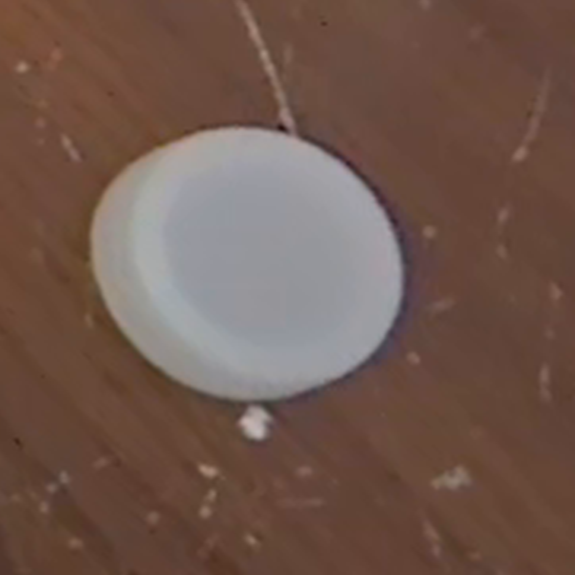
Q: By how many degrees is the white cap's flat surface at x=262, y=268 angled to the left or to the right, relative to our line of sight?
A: Right by 35 degrees
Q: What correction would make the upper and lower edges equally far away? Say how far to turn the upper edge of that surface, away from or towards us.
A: Turn it towards us by 14 degrees
